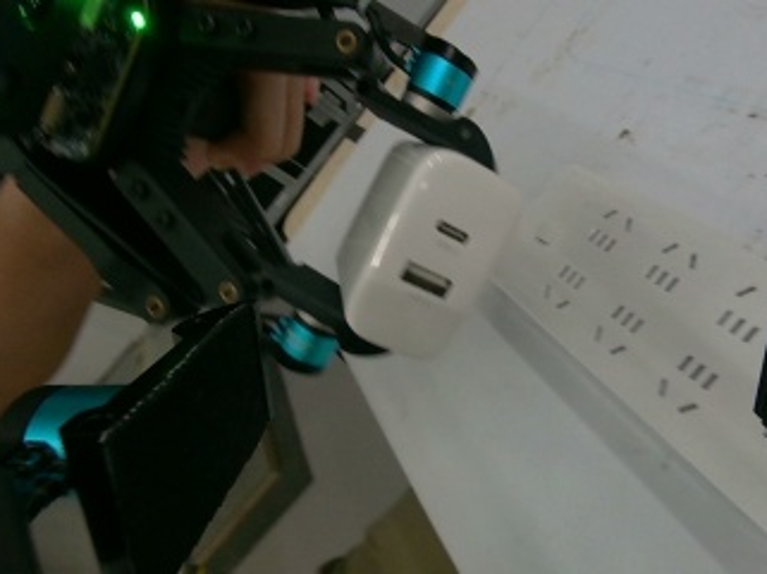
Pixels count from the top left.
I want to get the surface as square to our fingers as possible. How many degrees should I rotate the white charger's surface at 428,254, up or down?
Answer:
turn it 2 degrees down
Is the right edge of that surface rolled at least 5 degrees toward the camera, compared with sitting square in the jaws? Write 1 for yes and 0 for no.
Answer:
0
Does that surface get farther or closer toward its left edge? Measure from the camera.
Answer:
closer
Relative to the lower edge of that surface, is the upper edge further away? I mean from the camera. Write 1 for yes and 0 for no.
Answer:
0
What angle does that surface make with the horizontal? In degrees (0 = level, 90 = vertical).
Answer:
68 degrees
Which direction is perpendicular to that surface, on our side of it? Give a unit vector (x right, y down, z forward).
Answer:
(0.11, 0.27, -0.96)
